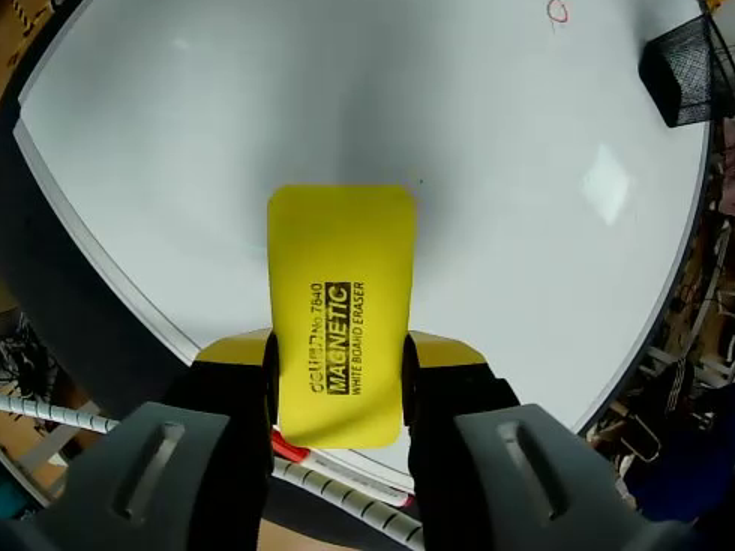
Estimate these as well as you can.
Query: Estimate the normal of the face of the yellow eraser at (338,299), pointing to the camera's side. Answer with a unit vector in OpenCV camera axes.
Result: x=0.03, y=0.13, z=-0.99
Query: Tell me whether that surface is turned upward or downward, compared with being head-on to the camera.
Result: Down
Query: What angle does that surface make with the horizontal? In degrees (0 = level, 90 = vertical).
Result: 7 degrees
